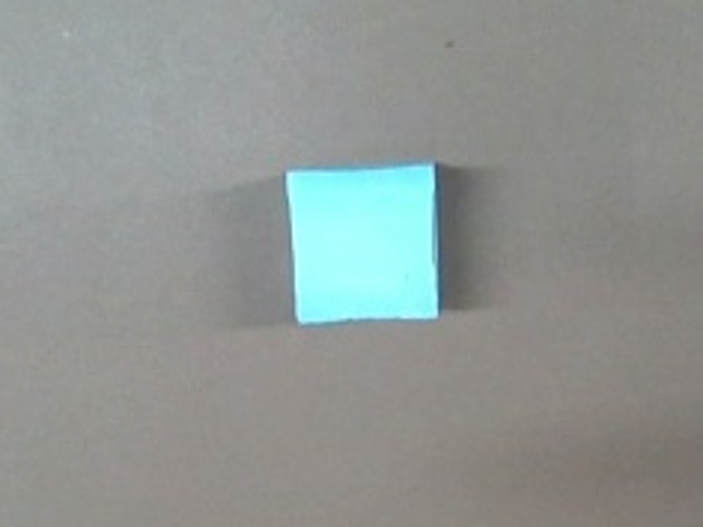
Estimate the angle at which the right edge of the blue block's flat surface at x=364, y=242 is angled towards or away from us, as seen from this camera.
1° away.

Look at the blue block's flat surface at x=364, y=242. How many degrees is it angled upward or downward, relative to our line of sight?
3° down.

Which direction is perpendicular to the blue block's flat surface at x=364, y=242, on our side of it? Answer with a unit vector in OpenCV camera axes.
[0.00, 0.08, -1.00]

